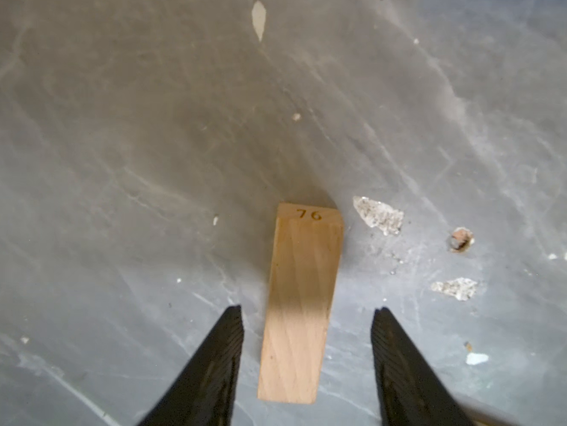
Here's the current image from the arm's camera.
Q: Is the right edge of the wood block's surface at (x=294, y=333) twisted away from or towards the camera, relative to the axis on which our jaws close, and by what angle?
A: Away from the camera by 2°.
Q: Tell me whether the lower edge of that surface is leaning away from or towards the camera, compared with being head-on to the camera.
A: Away from the camera.
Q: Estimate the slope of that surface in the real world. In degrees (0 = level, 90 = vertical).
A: 0°.
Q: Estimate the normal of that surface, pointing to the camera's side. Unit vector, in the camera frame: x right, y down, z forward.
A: x=-0.02, y=0.40, z=-0.92
